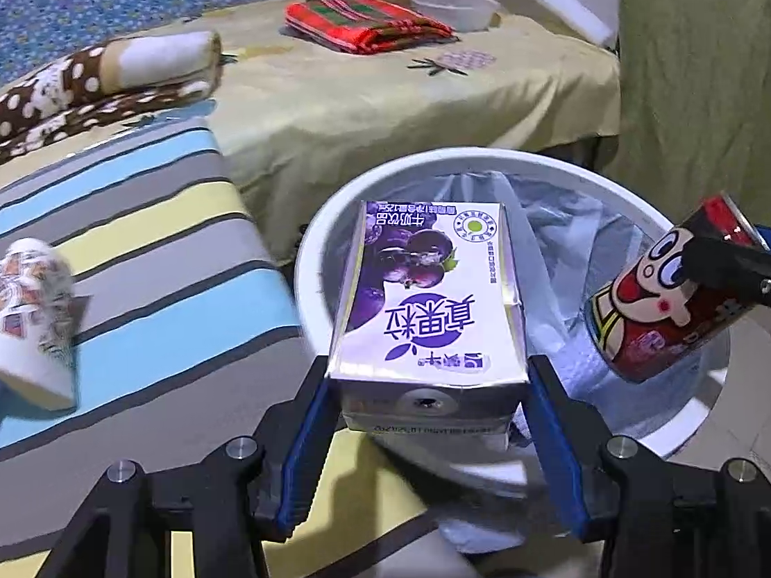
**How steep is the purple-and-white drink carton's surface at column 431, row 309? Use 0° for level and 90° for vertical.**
5 degrees

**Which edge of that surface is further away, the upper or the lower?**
The upper edge

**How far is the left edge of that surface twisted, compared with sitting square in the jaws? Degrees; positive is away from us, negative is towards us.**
-2

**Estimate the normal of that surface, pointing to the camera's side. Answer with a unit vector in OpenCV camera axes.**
(-0.04, -0.63, -0.77)

